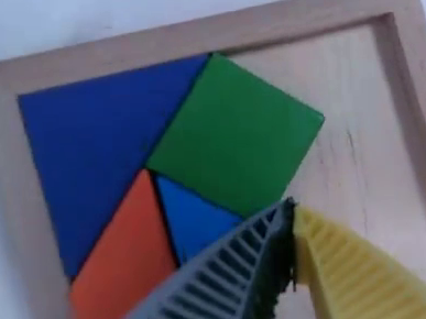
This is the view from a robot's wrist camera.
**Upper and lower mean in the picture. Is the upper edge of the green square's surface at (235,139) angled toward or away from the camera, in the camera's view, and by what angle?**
0 deg

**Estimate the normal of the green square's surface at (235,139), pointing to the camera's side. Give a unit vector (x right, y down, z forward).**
[-0.03, 0.04, -1.00]

